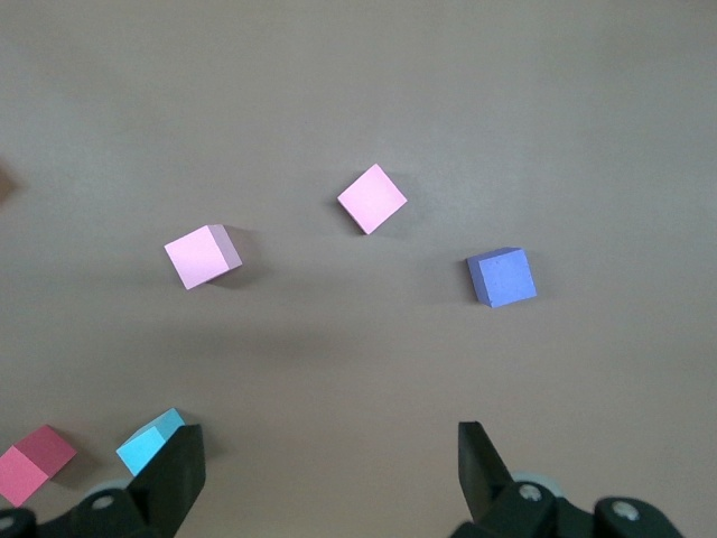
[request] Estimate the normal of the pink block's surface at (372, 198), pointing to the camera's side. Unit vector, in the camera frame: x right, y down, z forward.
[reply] [-0.03, 0.11, -0.99]
